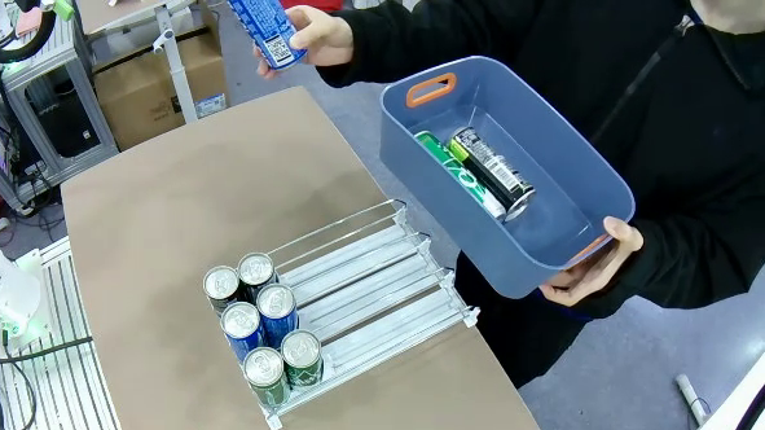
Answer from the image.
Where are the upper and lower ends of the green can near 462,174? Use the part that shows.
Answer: 419,132 and 504,218
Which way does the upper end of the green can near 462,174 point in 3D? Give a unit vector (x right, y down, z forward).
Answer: x=-0.63, y=-0.70, z=0.33
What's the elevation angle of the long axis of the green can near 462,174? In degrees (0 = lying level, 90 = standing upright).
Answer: 4 deg
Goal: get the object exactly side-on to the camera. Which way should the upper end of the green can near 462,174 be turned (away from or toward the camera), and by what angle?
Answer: turn it 17 deg toward the camera
